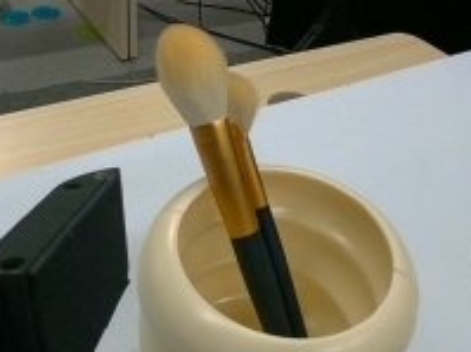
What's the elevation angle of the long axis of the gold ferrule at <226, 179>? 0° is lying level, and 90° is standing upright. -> 47°
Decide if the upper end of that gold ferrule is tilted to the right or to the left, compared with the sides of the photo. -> Left
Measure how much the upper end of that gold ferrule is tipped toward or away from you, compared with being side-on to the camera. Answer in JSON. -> {"direction": "toward", "degrees": 5}
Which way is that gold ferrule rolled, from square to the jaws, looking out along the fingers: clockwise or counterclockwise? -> CCW
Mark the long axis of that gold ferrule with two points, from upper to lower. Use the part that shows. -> <207, 123> and <244, 236>
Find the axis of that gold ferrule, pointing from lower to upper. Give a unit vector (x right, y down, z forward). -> x=-0.30, y=-0.95, z=-0.09
